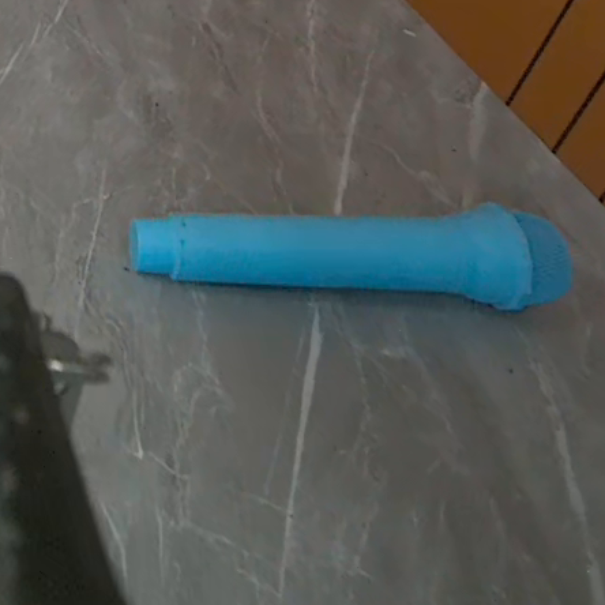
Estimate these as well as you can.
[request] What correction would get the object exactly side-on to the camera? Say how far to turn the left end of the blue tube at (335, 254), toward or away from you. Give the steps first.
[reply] Ends: left (131, 246); right (571, 263)
Axis, right to left (right, down, forward): (-0.93, 0.04, -0.37)
Result: Turn it 24° away from me
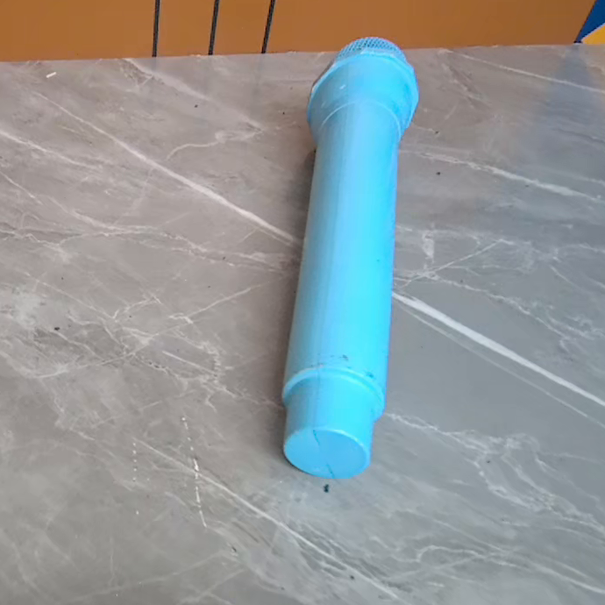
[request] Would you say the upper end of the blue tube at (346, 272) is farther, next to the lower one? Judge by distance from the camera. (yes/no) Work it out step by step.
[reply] Ends: upper (372, 37); lower (324, 478)
Axis, lower to upper (right, down, forward): (0.09, -0.68, 0.73)
Result: Yes
